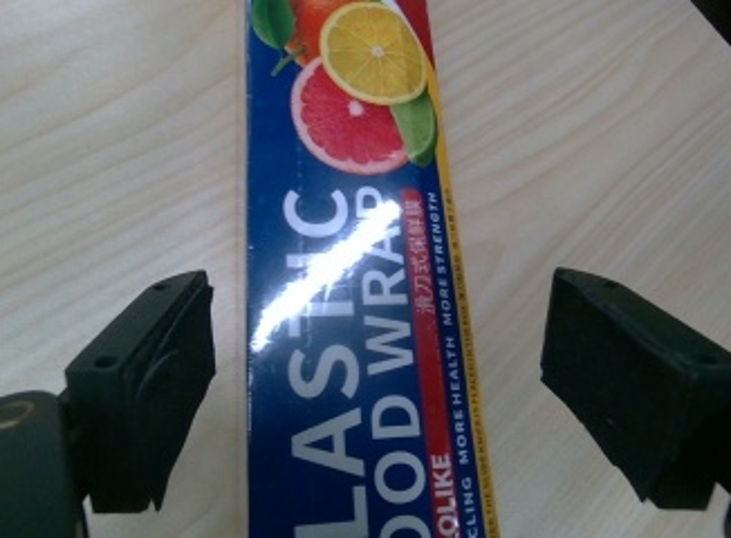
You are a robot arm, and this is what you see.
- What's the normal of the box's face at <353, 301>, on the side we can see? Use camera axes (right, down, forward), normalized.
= [0.23, -0.27, -0.94]
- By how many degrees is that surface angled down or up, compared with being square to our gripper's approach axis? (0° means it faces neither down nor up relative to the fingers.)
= Up by 33°
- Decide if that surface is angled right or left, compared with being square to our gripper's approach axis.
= Right
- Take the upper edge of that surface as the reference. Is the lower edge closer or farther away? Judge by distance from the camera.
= Closer
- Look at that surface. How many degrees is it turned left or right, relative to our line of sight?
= Right by 12°
